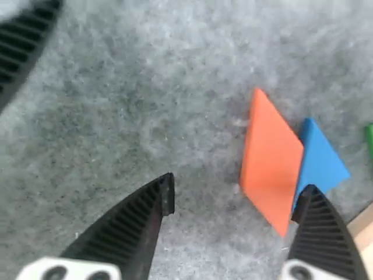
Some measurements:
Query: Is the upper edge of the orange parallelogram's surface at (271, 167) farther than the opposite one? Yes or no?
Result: No
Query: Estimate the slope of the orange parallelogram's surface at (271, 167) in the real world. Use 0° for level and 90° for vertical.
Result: 2 deg
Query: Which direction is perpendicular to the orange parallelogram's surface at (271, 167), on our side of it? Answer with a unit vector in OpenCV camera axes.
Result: [-0.01, 0.25, -0.97]
